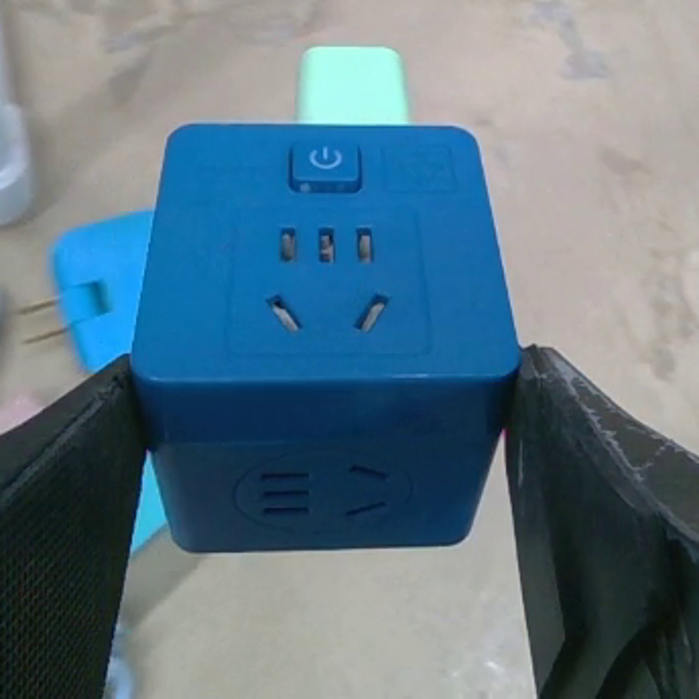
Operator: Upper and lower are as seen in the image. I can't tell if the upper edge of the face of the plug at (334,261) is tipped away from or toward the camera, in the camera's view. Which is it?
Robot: away
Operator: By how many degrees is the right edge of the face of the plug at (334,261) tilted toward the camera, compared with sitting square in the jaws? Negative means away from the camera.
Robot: -3
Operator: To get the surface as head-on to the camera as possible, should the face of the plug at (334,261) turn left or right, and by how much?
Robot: turn it 2° left
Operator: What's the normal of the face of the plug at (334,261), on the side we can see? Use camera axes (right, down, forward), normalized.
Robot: [0.04, -0.55, -0.84]
